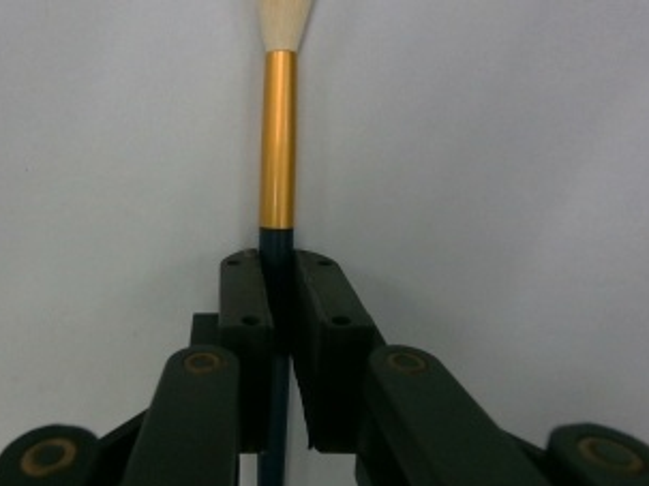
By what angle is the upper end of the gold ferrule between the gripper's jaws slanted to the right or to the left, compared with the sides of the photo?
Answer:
Right by 2 deg.
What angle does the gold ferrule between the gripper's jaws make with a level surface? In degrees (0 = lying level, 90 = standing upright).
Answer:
0 deg.
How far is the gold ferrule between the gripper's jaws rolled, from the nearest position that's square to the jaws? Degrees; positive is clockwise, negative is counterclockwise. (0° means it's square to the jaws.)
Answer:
0
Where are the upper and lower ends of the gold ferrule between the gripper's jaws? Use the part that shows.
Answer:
(281,50) and (276,228)
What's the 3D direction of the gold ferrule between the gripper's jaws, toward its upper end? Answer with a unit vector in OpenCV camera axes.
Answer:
x=0.05, y=-0.98, z=-0.20
